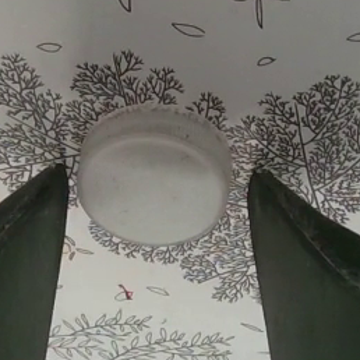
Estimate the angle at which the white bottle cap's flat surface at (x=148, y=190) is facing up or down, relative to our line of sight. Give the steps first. Normal (right, down, forward): x=-0.04, y=0.62, z=-0.78
Result: 40° down
